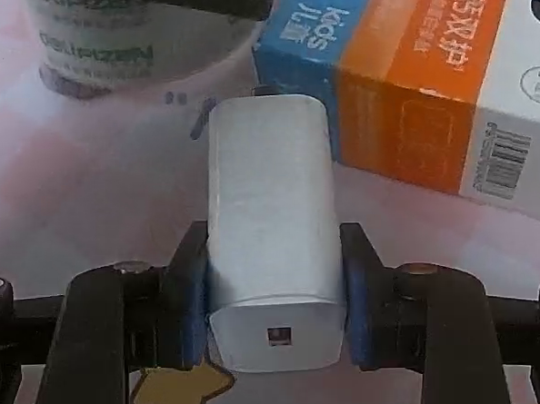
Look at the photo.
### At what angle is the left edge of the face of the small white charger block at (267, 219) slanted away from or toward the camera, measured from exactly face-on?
7 degrees away from the camera

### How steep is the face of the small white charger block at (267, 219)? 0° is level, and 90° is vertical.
5 degrees

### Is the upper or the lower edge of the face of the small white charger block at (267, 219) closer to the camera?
the lower edge

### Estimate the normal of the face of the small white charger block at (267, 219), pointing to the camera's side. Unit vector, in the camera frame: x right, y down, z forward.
(-0.10, -0.57, -0.81)

